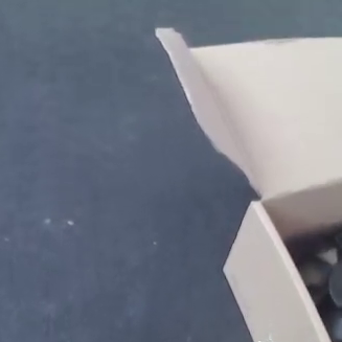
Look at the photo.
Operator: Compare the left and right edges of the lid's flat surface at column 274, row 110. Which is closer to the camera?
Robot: The left edge.
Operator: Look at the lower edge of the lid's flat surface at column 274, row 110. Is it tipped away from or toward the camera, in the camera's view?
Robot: Toward the camera.
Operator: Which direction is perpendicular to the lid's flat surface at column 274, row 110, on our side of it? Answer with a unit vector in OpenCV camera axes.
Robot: x=0.13, y=-0.54, z=-0.83
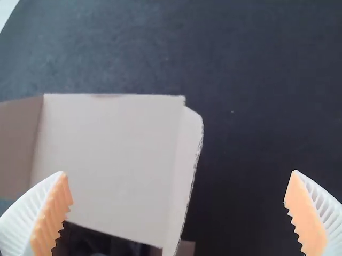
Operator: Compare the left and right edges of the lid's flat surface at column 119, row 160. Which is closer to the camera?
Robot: The right edge.
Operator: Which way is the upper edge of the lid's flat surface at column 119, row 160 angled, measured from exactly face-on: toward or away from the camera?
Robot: Away from the camera.
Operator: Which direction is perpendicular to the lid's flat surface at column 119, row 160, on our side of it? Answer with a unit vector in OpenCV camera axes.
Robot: x=-0.30, y=-0.27, z=-0.91
